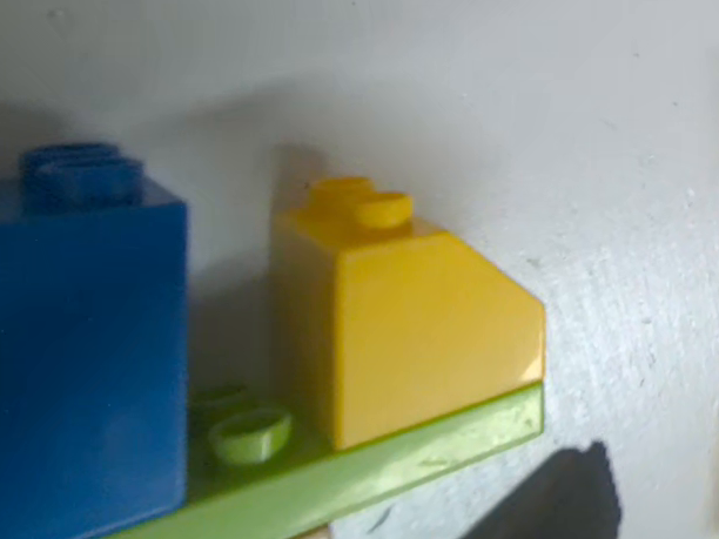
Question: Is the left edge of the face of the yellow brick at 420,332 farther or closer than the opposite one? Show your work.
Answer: Normal (right, down, forward): (0.31, 0.22, -0.93)
Result: closer

